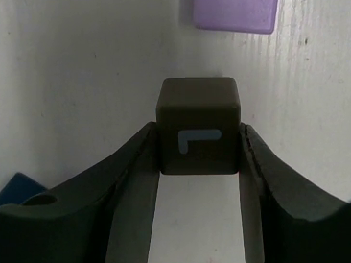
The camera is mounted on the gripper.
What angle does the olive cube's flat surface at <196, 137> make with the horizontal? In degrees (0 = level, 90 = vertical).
2 deg
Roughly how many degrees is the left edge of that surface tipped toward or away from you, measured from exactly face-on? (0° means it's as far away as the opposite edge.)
0 deg
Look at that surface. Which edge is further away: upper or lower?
lower
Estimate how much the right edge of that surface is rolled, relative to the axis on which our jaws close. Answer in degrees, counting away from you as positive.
3
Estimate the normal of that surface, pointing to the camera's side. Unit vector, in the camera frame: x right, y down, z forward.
[-0.05, 0.43, -0.90]
